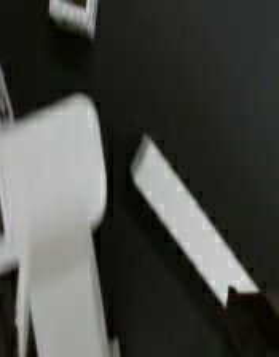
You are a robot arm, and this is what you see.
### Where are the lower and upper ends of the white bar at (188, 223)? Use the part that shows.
(248, 308) and (137, 152)

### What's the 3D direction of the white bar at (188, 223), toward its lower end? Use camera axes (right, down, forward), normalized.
(0.76, 0.60, 0.25)

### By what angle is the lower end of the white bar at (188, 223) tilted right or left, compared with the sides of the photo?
right by 36 degrees

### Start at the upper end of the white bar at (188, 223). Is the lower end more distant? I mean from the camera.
yes

